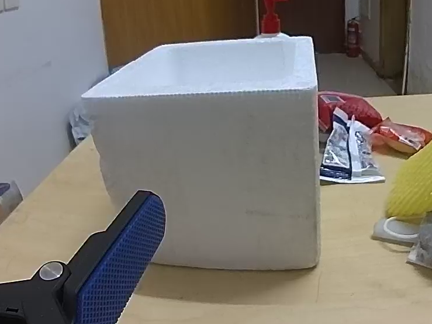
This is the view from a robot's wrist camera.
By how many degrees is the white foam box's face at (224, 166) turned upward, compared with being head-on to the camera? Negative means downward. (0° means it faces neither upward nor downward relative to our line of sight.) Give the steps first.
Normal (right, down, forward): x=-0.21, y=0.50, z=-0.84
Result: -31
